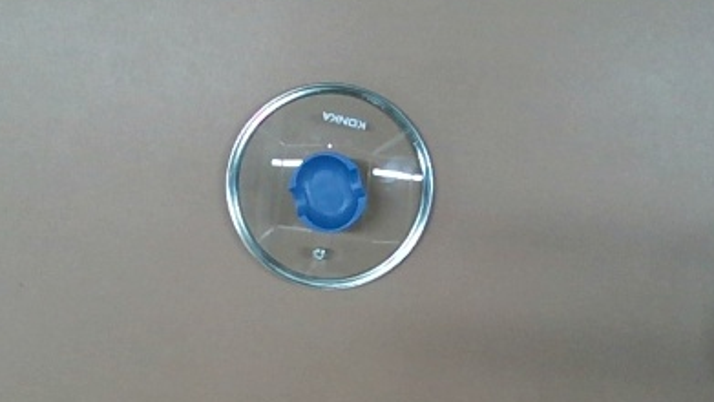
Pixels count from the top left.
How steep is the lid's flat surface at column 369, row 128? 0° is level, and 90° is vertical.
0°
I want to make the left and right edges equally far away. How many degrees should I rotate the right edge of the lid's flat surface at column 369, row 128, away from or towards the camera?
turn it 2° towards the camera
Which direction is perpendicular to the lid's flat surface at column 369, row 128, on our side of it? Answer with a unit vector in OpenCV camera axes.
x=0.01, y=0.10, z=-1.00
